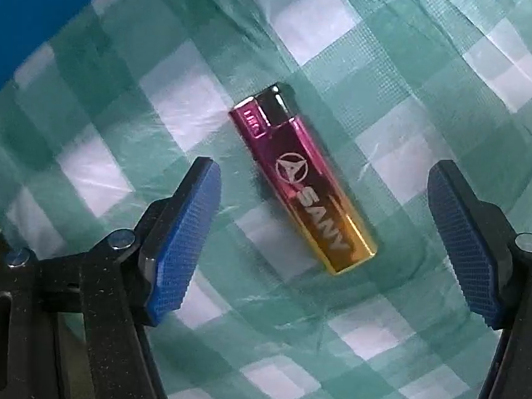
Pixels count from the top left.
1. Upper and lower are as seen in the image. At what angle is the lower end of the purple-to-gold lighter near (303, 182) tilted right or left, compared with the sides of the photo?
right by 32 degrees
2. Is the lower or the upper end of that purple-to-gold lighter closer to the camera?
upper
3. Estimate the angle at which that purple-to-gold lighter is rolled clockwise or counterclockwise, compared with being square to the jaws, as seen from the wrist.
counterclockwise by 31 degrees
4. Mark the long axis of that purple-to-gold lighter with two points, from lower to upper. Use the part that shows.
(357, 266) and (252, 95)
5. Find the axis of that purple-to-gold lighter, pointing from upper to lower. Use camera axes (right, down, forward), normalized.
(0.51, 0.84, 0.19)
